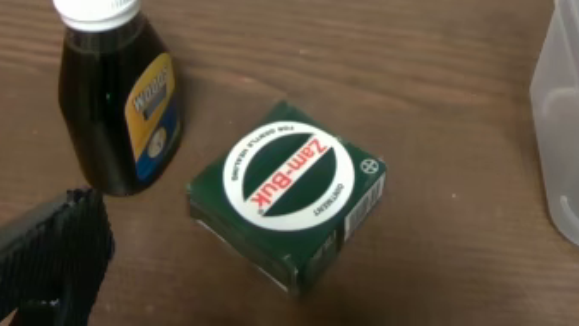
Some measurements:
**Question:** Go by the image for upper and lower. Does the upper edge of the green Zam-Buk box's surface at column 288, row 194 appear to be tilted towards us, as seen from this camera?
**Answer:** No

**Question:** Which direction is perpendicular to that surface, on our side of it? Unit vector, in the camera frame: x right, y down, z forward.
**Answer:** (0.01, -0.58, -0.81)

